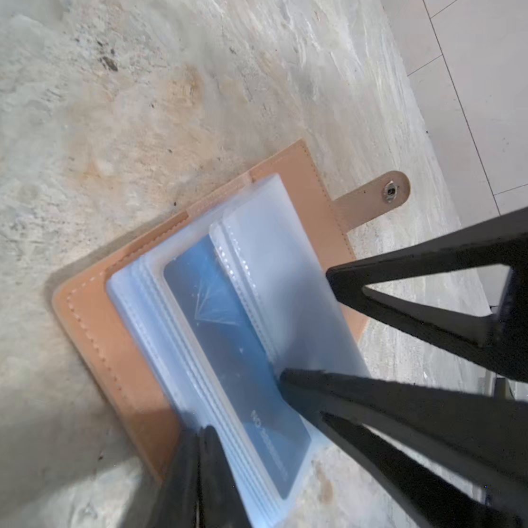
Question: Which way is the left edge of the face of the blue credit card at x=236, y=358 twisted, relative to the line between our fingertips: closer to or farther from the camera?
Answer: Closer.

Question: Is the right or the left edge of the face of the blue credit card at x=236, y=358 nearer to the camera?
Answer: Left.

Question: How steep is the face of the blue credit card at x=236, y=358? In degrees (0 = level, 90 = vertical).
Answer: 10 deg.

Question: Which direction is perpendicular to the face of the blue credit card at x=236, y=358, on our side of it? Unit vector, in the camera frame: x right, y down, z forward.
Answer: (0.70, -0.13, -0.70)

